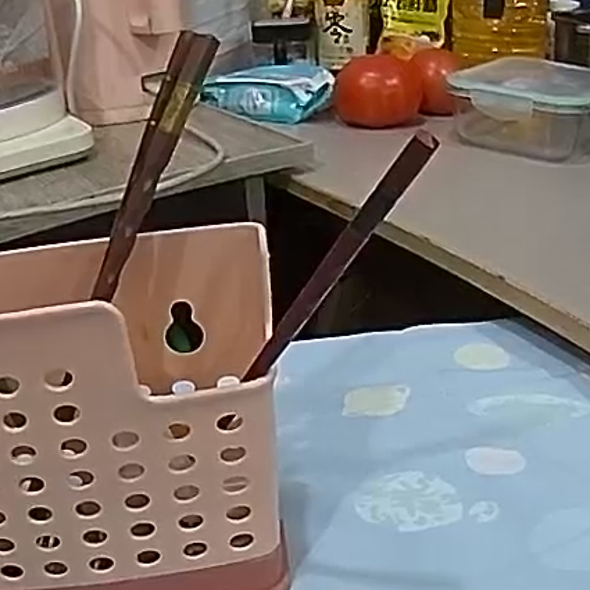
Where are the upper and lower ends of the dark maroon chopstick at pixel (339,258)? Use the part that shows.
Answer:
(431,135) and (248,383)
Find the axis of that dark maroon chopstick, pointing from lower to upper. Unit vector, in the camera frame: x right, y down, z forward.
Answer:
[0.46, -0.65, -0.61]
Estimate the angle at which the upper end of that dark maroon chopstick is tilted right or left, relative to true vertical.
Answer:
Right by 31 deg
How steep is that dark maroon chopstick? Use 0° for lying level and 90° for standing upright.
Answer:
56 deg
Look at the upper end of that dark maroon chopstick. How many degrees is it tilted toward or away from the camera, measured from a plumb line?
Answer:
Toward by 18 deg
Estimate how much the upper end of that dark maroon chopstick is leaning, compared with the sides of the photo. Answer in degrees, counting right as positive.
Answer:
36
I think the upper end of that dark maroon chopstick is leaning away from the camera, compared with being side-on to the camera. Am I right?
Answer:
No
